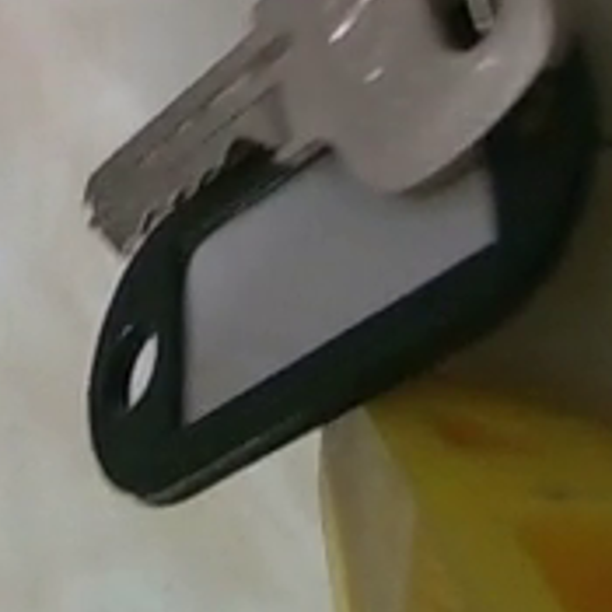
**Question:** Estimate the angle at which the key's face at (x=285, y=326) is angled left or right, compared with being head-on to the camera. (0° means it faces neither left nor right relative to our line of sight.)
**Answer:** left by 48°

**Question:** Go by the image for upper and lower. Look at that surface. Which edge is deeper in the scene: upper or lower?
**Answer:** upper

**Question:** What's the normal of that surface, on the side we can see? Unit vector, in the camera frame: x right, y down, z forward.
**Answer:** (-0.72, -0.17, -0.67)

